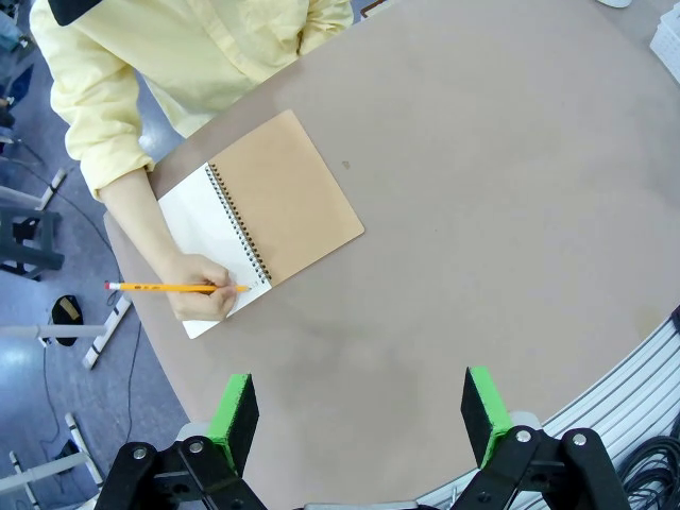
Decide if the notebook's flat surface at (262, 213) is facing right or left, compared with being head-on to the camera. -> Left.
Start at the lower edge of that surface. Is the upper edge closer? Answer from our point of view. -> No.
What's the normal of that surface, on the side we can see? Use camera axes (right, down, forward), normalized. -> [-0.18, -0.12, -0.97]
